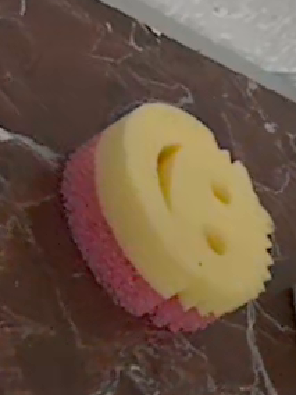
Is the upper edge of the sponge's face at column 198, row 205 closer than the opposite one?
no
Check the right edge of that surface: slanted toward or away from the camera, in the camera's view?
away from the camera
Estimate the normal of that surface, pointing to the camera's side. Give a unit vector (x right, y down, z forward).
[0.72, -0.45, -0.54]
